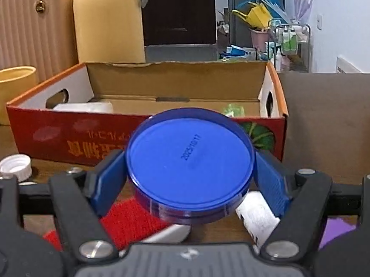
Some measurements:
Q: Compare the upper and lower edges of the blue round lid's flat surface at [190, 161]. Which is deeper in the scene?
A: The upper edge
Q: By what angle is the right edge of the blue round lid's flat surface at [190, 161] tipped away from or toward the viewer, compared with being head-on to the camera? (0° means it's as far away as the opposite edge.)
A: 4 deg away from the viewer
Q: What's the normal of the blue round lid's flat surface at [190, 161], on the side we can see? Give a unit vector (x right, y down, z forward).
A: x=0.05, y=-0.67, z=-0.74
